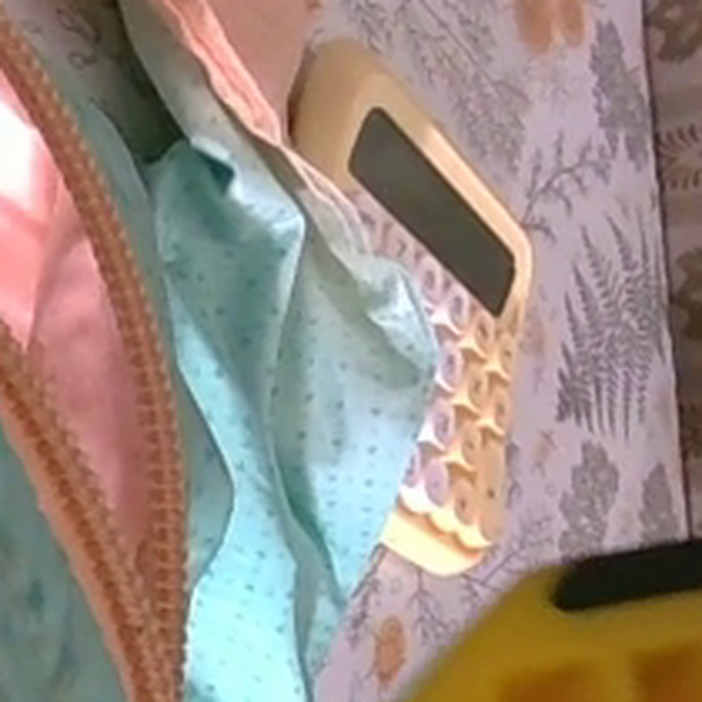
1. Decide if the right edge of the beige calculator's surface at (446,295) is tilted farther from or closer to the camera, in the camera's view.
farther
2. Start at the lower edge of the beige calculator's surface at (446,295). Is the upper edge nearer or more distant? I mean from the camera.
more distant
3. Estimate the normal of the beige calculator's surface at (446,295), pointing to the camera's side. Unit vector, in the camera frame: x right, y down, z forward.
[0.86, -0.10, -0.51]
